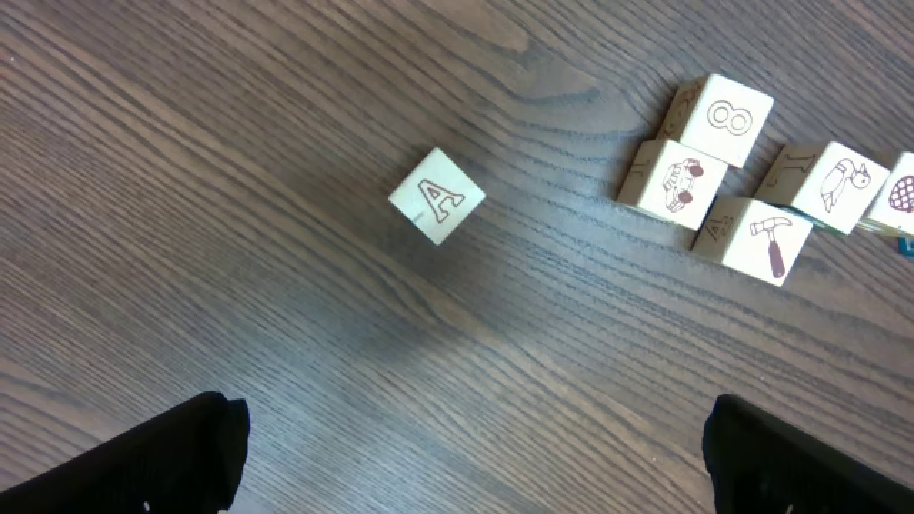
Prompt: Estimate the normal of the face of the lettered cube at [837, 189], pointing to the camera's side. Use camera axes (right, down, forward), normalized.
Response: x=-0.02, y=0.16, z=-0.99

